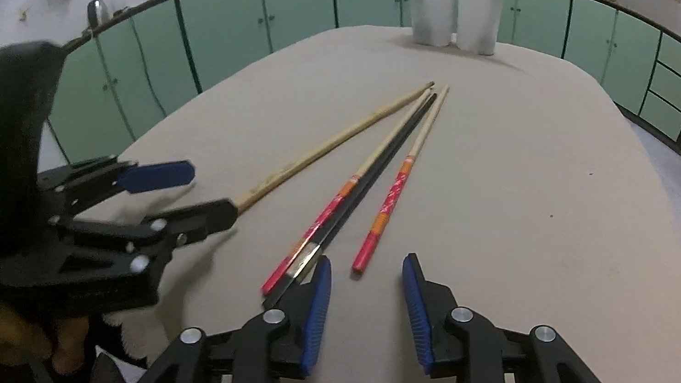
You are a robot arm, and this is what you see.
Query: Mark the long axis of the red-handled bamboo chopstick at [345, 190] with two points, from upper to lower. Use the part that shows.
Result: [431, 88] and [261, 293]
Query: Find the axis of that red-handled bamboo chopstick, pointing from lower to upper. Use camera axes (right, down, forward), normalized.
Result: x=0.53, y=-0.63, z=0.57
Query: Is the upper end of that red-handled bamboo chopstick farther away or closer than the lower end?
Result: farther away
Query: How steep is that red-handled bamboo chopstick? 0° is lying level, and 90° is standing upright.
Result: 0°
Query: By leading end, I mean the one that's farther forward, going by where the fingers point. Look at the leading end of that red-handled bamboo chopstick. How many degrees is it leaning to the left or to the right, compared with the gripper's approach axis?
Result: 32° right
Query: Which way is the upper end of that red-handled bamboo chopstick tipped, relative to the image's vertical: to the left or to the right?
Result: right
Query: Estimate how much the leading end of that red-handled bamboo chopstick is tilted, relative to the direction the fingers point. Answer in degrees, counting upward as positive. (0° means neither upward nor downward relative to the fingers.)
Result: 30
